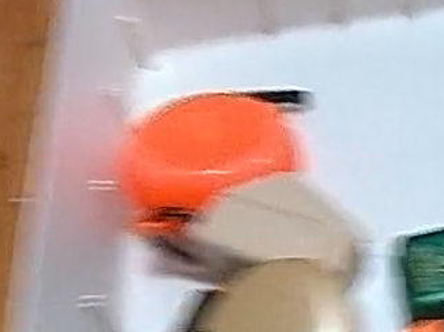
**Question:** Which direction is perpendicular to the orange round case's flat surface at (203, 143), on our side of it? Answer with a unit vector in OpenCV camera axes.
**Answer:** x=-0.12, y=-0.77, z=-0.63

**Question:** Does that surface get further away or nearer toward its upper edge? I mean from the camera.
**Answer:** further away

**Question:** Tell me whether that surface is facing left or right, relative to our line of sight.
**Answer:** left

